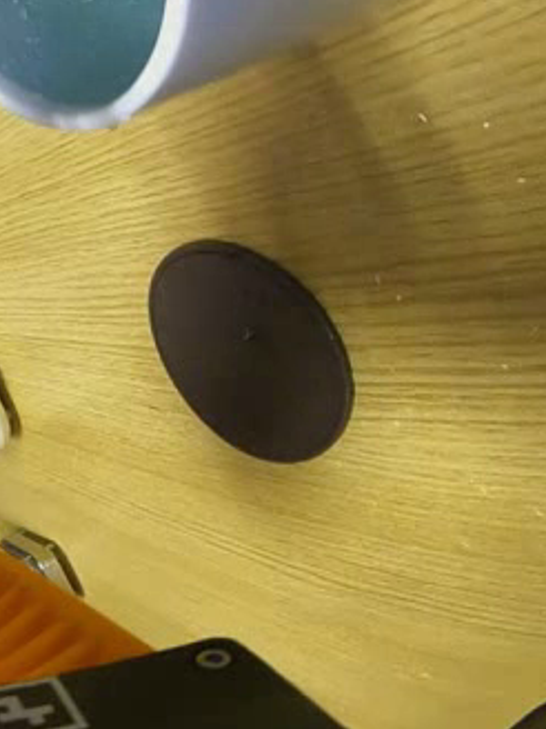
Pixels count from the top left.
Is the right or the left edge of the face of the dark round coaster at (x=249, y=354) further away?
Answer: left
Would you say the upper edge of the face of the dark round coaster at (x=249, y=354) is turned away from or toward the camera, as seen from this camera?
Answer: toward
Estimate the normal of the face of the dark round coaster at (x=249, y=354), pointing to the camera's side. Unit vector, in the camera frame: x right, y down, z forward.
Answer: (-0.63, 0.50, -0.59)
